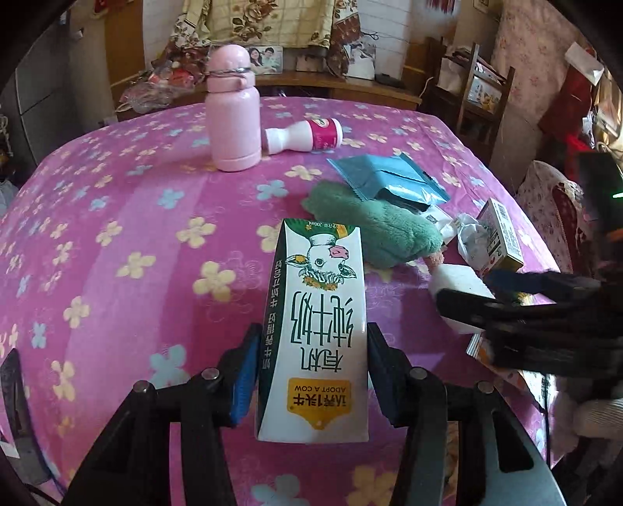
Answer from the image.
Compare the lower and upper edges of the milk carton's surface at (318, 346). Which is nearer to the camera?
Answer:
lower
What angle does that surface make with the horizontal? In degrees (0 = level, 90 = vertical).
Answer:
8 degrees
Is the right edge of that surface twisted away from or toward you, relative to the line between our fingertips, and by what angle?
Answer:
away by 6 degrees
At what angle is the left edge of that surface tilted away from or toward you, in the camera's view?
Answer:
toward by 9 degrees
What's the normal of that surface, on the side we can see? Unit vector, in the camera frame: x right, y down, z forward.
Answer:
x=0.12, y=-0.53, z=-0.84
